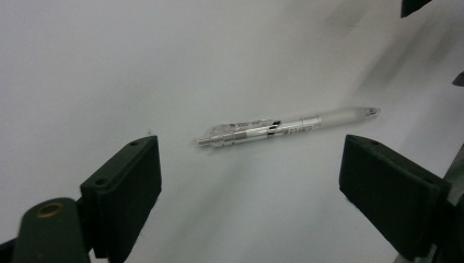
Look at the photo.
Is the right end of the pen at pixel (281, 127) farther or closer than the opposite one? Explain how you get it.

Ends: right (379, 112); left (197, 140)
Axis, left to right (right, down, forward): [0.98, -0.15, 0.11]
Result: Farther.

